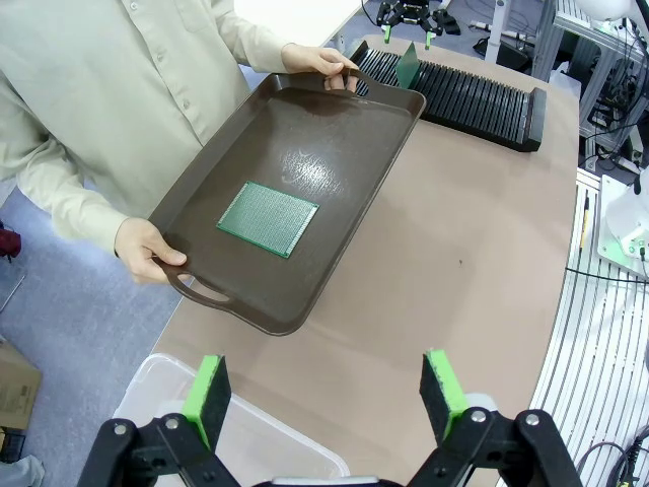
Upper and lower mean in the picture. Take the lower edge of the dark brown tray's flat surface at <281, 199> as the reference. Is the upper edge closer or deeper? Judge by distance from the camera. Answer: deeper
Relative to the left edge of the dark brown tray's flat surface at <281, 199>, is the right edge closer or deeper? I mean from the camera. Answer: closer
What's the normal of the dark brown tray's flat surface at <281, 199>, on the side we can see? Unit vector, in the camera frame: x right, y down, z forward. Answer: [-0.21, -0.43, -0.88]
